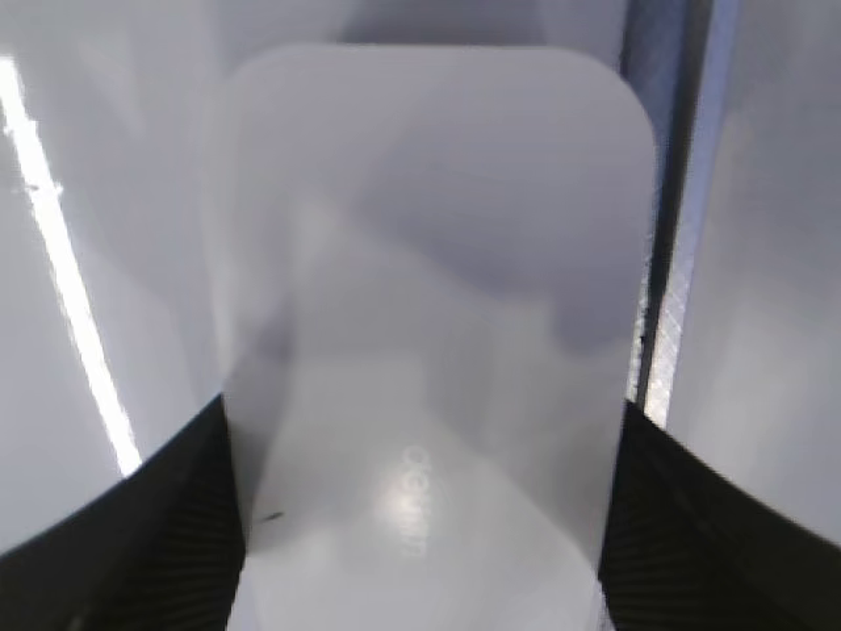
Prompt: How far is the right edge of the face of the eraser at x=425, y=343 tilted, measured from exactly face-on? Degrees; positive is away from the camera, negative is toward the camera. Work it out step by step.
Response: Normal (right, down, forward): x=-0.04, y=0.36, z=-0.93
Result: -2

